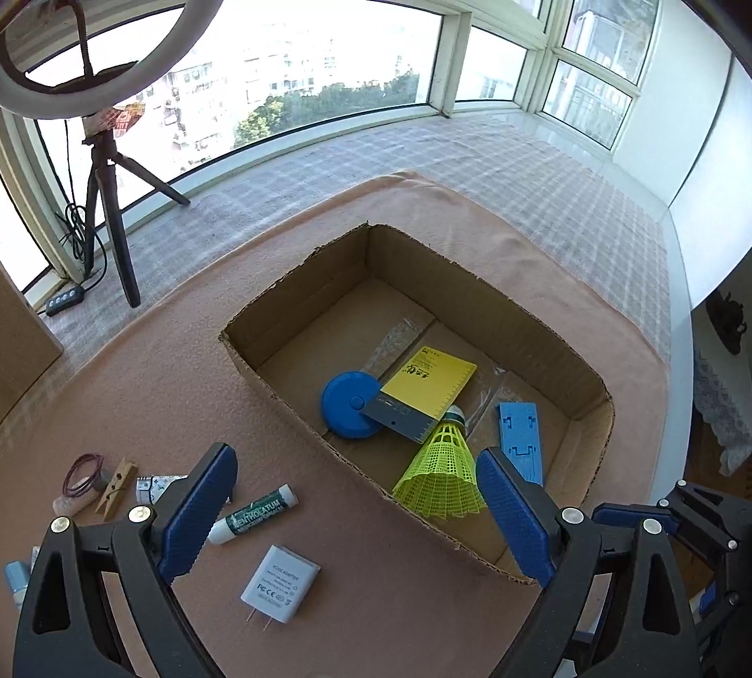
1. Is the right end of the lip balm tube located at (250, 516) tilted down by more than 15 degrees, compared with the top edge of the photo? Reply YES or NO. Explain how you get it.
Ends: right (293, 492); left (206, 539)
Result: NO
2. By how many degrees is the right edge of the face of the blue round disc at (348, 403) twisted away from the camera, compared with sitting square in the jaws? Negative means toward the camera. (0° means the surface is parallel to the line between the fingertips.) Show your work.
Normal (right, down, forward): [0.20, -0.49, -0.85]
Line between the fingertips: [1.00, 0.01, 0.07]
Result: 8
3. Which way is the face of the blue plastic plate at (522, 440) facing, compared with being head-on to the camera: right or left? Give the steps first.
Normal (right, down, forward): [0.13, -0.47, -0.88]
Result: Right
